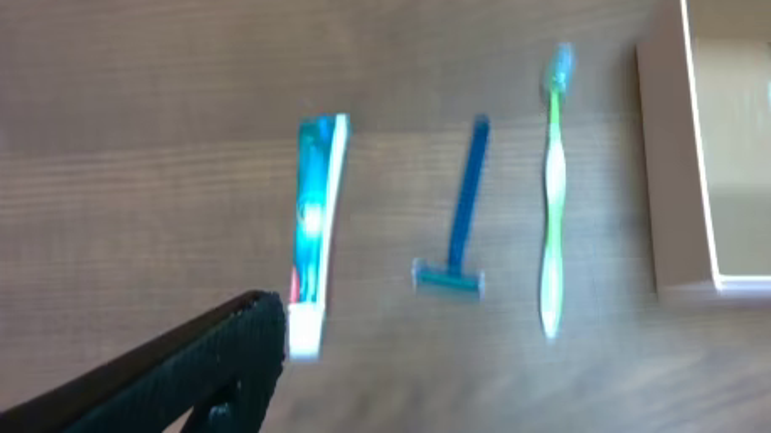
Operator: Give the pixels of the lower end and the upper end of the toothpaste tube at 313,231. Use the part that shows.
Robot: 303,358 and 324,113
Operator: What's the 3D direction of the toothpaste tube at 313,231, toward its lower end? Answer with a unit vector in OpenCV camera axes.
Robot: [-0.03, 0.99, -0.11]
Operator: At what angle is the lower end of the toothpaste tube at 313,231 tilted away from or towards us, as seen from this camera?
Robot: towards us by 5 degrees
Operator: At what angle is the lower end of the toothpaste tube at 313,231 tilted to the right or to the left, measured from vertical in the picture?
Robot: to the left by 5 degrees
